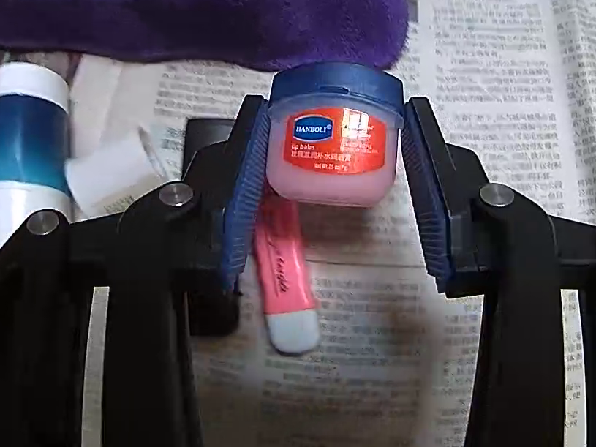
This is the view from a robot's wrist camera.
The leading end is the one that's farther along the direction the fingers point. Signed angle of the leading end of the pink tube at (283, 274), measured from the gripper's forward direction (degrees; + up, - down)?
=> 40
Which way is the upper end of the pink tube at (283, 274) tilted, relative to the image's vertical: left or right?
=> Left.
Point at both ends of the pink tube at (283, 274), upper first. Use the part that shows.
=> (272, 191) and (297, 355)
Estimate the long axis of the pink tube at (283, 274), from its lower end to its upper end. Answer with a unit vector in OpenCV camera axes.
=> [-0.13, -0.98, 0.12]
